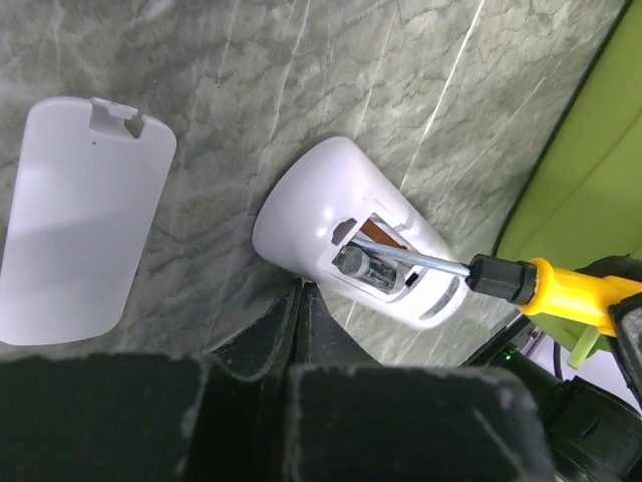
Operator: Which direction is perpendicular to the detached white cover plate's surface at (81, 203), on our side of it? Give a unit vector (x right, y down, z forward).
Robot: (0.48, 0.67, -0.56)
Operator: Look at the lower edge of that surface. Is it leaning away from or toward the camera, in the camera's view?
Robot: away
